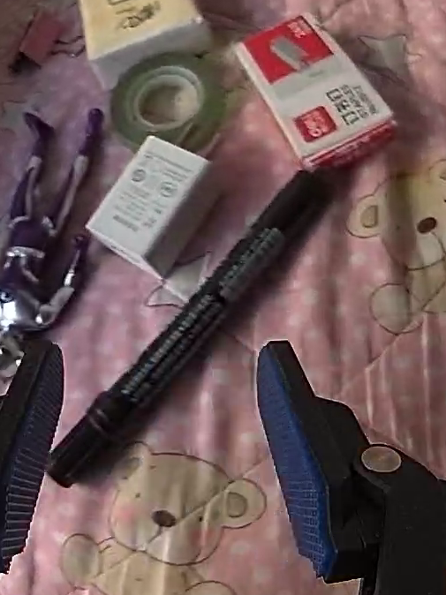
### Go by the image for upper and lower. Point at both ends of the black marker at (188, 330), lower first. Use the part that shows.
(53, 478) and (317, 175)

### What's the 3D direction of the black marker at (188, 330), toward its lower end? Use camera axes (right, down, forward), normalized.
(-0.64, 0.76, -0.13)

